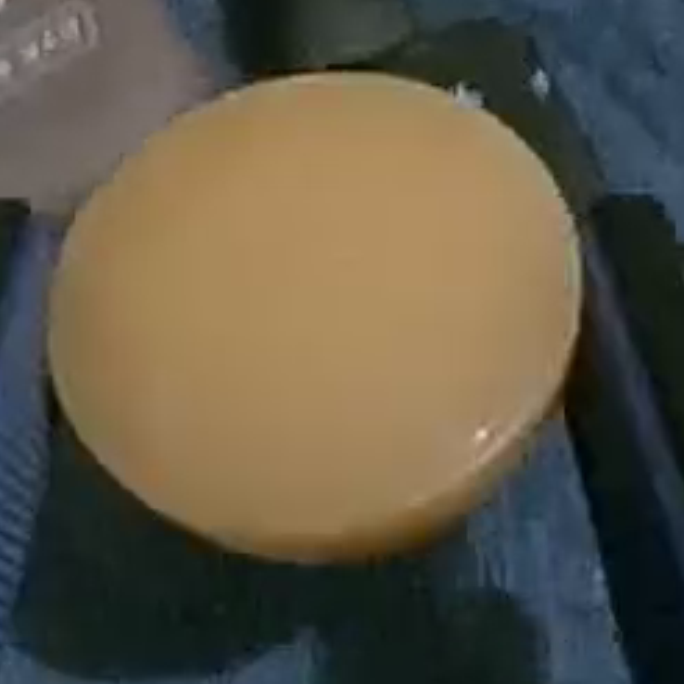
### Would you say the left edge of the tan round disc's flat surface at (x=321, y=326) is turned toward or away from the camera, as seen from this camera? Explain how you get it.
Normal (right, down, forward): (-0.18, -0.39, -0.90)
Result: Away

